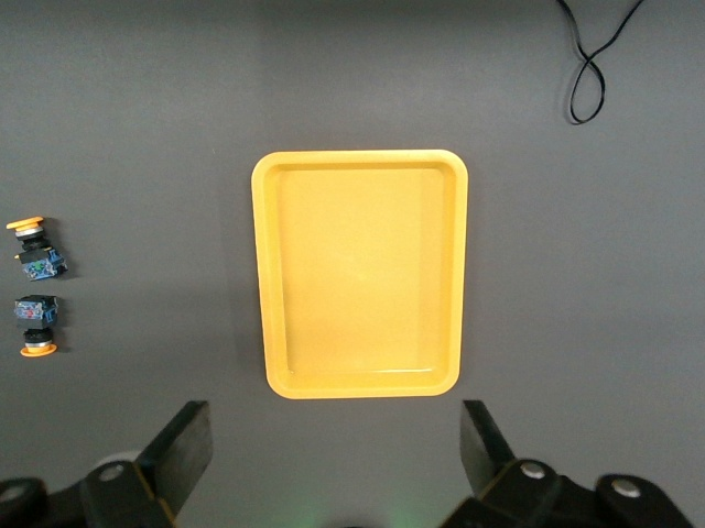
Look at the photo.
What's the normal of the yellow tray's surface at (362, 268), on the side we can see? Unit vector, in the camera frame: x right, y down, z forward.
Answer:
[0.00, 0.24, -0.97]
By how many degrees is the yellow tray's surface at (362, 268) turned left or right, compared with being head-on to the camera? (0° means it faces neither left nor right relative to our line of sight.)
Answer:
1 degree right.
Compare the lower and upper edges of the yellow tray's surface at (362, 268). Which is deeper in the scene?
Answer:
Lower.
